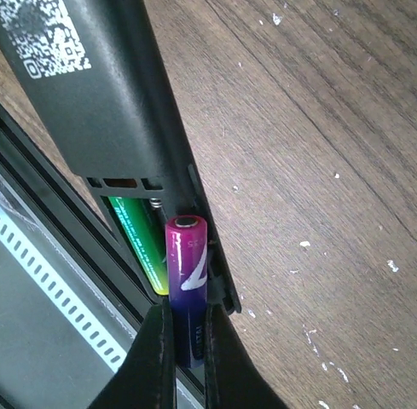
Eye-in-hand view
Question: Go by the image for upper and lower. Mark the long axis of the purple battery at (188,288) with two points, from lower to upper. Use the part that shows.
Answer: (189,367) and (186,215)

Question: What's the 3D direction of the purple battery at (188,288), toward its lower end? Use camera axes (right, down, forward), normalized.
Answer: [0.00, 0.94, 0.33]

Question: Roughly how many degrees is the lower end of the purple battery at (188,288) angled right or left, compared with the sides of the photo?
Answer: right by 1°

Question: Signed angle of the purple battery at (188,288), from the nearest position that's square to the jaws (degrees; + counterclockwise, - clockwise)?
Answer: 0

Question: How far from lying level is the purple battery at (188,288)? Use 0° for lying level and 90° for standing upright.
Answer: 1°

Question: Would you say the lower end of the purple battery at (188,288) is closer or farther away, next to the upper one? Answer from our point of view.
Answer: farther away

